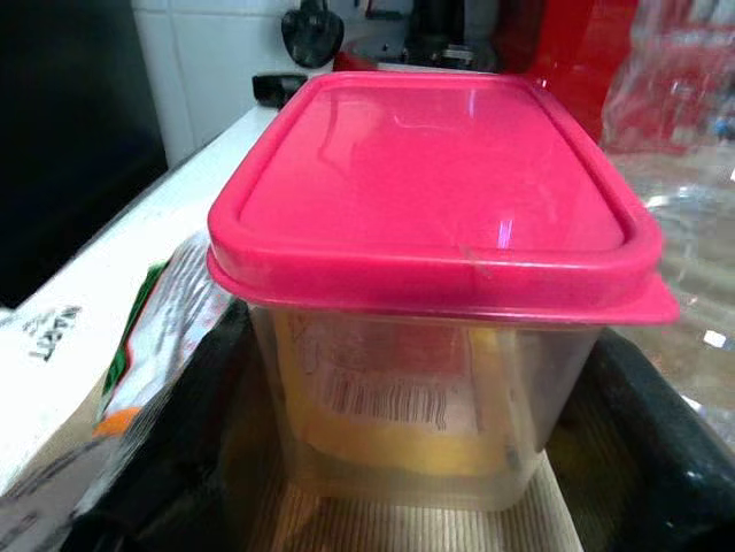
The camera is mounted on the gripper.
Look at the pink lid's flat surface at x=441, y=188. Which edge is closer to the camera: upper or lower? Lower.
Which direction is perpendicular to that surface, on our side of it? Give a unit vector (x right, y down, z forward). [0.00, -0.80, -0.60]
